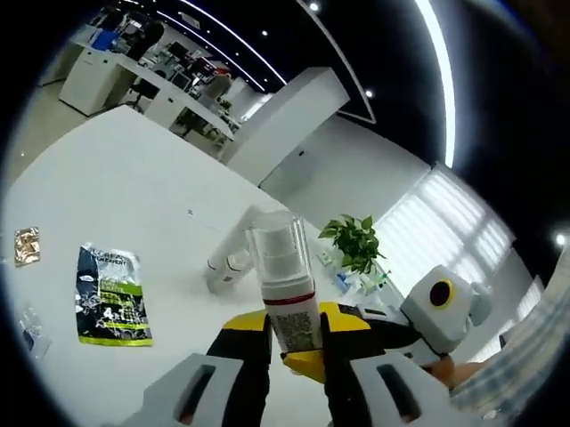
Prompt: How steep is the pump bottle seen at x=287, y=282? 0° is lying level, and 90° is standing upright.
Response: 34°

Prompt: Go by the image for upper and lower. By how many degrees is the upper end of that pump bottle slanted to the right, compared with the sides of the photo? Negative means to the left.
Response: -11

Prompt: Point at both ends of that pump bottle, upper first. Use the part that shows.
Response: x=274, y=210 and x=302, y=352

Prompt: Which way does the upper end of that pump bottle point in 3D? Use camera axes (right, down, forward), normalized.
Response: (-0.17, -0.98, 0.01)

